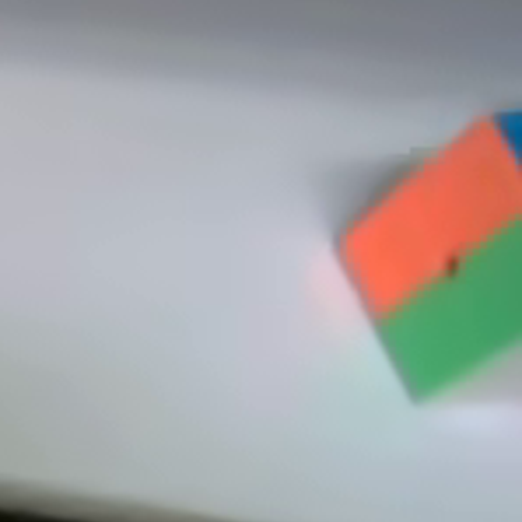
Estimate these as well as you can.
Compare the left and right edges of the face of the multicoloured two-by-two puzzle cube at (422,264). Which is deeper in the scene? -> The left edge
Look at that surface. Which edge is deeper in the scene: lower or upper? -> The lower edge
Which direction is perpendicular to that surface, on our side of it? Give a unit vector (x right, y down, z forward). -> (-0.79, 0.10, -0.60)
